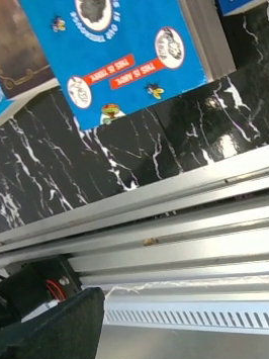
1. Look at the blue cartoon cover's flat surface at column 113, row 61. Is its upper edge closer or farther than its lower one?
closer
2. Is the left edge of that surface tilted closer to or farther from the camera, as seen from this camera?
farther from the camera
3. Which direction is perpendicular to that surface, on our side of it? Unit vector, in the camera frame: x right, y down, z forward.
[-0.63, 0.38, -0.68]
